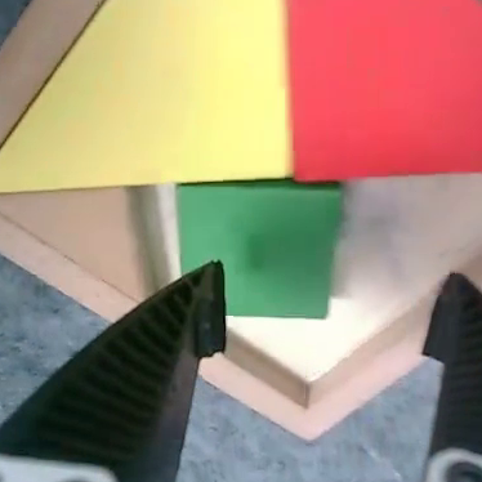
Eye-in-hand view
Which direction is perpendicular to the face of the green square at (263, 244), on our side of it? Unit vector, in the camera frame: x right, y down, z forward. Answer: x=-0.07, y=0.55, z=-0.83
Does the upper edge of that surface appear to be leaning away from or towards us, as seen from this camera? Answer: Towards
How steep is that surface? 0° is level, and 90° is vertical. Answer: 0 deg
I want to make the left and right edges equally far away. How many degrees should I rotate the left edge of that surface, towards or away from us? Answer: Turn it towards us by 2 deg
